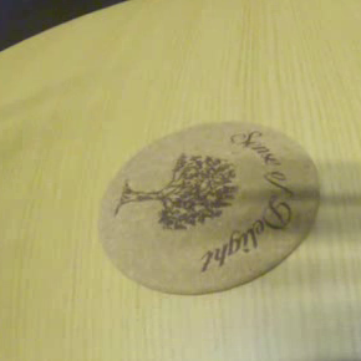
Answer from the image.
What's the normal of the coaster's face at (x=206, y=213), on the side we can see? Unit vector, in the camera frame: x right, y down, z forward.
x=-0.27, y=-0.55, z=-0.79
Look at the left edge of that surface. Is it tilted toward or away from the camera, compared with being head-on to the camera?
Away.
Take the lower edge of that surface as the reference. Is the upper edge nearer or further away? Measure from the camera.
Further away.
